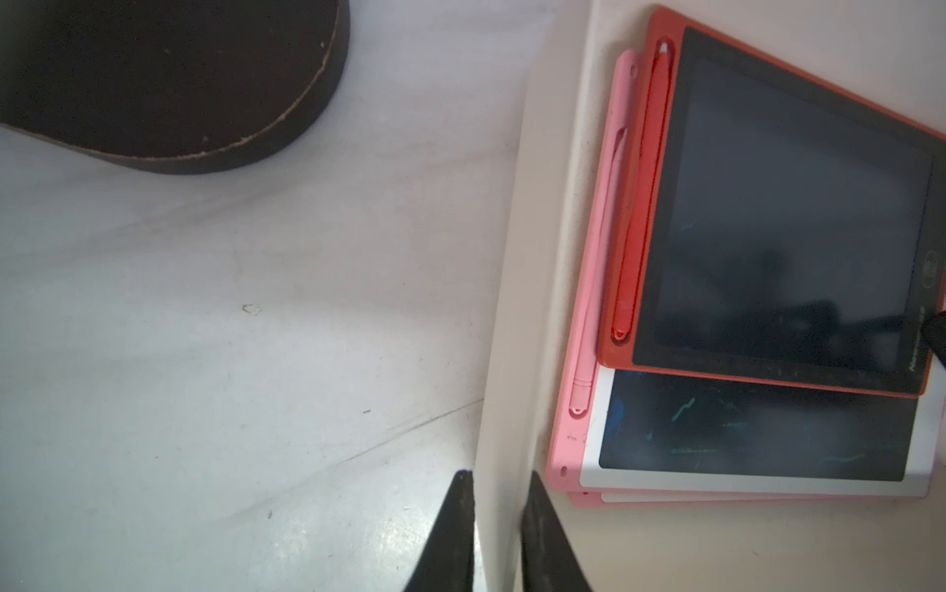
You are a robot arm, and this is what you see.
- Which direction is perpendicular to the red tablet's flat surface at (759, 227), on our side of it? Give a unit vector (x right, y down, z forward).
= x=0.20, y=0.11, z=-0.97
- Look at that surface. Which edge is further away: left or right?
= Right.
